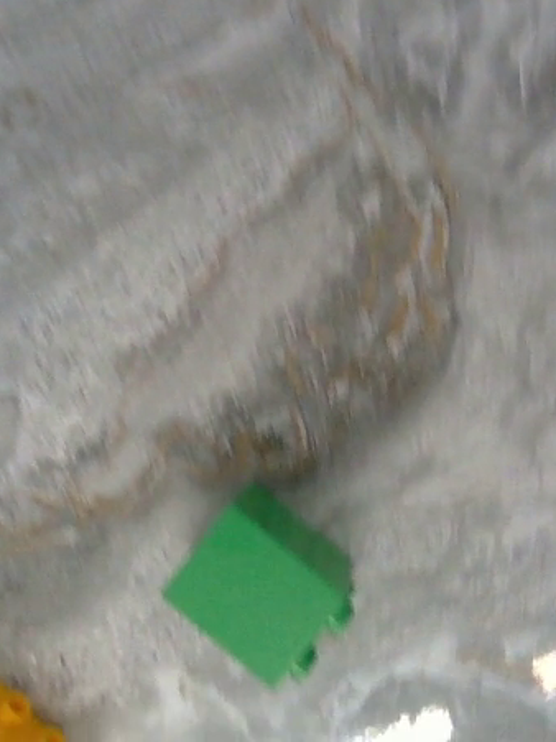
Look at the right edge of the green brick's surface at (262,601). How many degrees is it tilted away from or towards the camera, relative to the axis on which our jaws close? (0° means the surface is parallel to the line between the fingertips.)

7 degrees towards

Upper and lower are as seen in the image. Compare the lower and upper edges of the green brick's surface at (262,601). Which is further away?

Lower

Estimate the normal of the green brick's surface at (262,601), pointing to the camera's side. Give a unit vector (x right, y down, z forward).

[-0.10, 0.10, -0.99]

